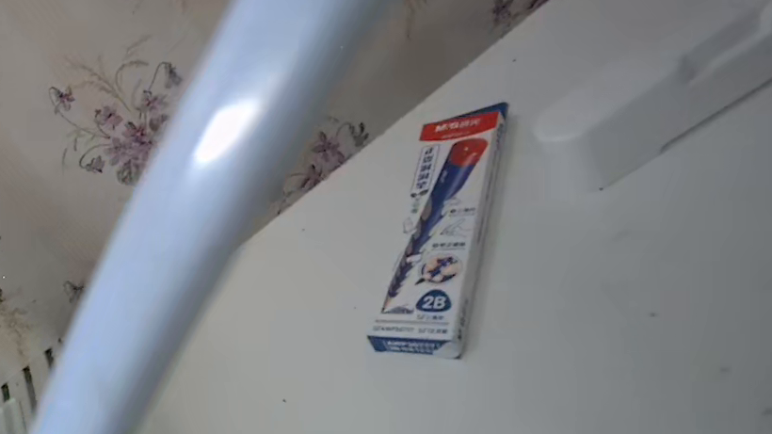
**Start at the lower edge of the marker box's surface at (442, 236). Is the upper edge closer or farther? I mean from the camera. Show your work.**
Normal (right, down, forward): x=-0.37, y=-0.65, z=-0.66
Result: Farther.

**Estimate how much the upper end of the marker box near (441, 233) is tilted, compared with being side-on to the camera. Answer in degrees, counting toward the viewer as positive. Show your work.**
Ends: upper (465, 99); lower (417, 363)
Axis, lower to upper (right, down, forward): x=0.16, y=-0.75, z=0.64
Result: -41

